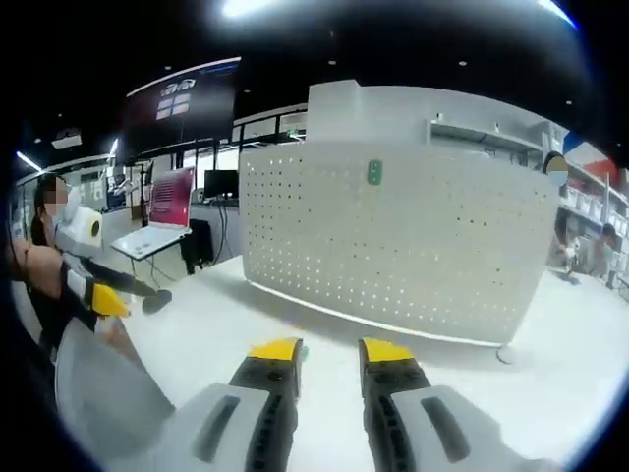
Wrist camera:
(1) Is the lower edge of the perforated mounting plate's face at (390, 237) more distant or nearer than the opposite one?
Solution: More distant.
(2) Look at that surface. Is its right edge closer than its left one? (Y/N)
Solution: Y
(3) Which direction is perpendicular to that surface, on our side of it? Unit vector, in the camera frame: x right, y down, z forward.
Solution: [-0.48, 0.23, -0.85]
